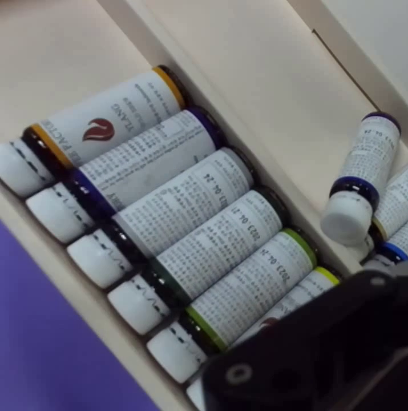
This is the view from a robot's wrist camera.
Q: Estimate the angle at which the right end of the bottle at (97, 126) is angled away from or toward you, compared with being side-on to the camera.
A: Away from me by 6 deg
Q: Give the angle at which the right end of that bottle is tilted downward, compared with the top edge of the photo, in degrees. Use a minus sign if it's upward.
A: -29
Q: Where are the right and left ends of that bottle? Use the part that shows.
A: (179, 80) and (1, 180)
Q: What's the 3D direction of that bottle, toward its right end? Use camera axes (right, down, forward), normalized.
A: [0.78, -0.61, 0.16]
